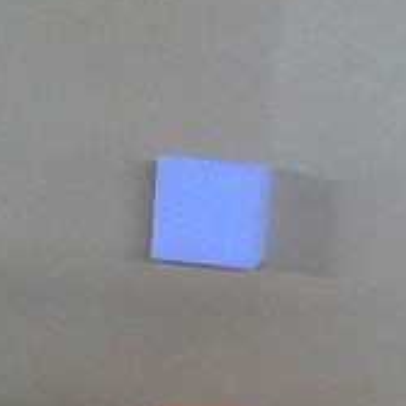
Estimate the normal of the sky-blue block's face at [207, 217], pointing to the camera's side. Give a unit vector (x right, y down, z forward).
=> x=-0.20, y=0.06, z=-0.98
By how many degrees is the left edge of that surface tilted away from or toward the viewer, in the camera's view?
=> away from the viewer by 11 deg
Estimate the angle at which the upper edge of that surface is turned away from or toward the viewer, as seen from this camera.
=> toward the viewer by 5 deg
